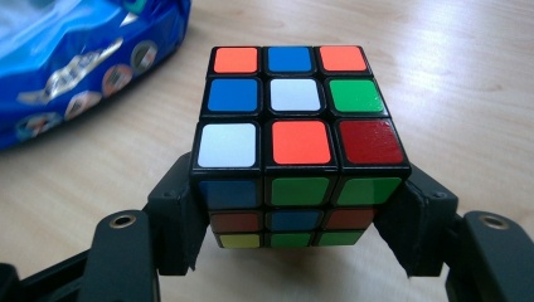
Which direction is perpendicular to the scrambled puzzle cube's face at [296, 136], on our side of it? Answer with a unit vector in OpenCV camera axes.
[0.02, -0.55, -0.83]
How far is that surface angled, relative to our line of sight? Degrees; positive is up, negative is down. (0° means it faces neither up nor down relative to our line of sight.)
37
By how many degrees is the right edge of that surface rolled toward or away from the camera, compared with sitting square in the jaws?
0 degrees
